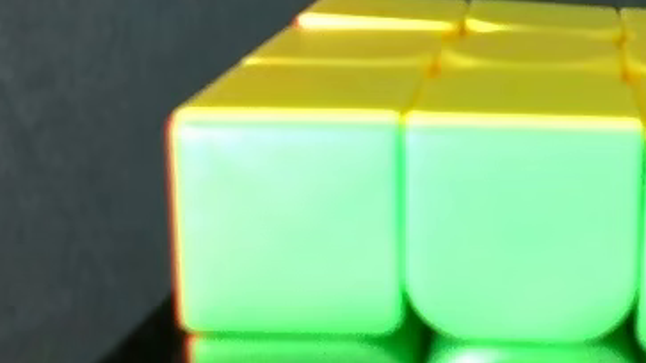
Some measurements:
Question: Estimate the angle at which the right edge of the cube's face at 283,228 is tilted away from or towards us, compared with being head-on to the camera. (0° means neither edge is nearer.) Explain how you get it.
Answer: Normal (right, down, forward): [-0.18, 0.32, -0.93]
Result: Towards us by 13 degrees

